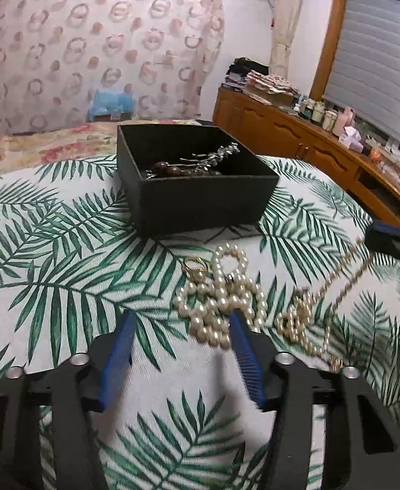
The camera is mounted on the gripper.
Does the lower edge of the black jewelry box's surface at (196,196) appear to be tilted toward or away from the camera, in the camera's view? away
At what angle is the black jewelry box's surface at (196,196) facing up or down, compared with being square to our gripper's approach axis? 38° down
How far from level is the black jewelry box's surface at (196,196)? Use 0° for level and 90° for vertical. 89°
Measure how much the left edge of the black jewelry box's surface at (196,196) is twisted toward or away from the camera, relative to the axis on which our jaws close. 20° toward
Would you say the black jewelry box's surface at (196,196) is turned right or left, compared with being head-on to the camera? right
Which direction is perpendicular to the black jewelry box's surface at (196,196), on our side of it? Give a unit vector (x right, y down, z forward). (0.39, 0.73, -0.56)
